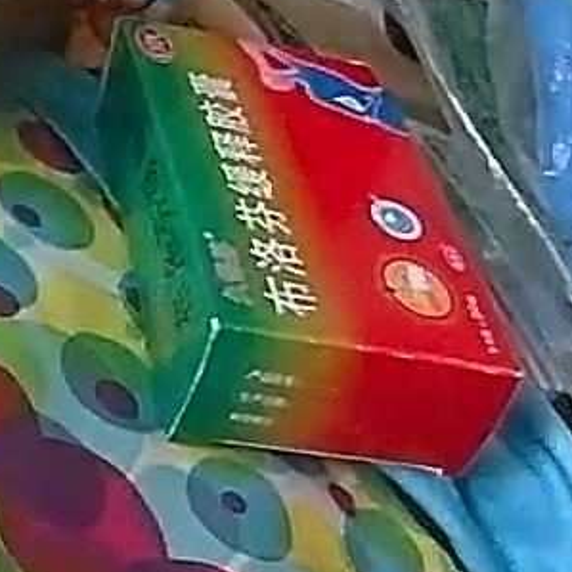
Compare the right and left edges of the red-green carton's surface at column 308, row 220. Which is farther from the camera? Right
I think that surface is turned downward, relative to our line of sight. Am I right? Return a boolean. False
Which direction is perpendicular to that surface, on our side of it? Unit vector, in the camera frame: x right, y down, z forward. (0.37, -0.74, -0.57)
